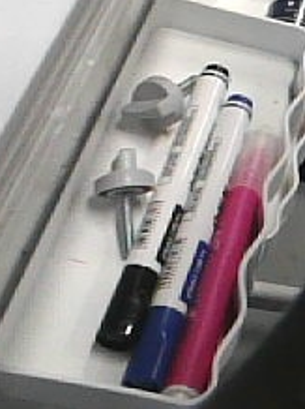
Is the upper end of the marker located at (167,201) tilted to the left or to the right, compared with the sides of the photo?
to the right
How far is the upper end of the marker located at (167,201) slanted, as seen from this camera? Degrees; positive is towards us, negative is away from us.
-31
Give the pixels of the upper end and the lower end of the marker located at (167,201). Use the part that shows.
(219,65) and (111,348)
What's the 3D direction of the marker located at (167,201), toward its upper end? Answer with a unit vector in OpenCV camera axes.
x=0.29, y=-0.82, z=0.50
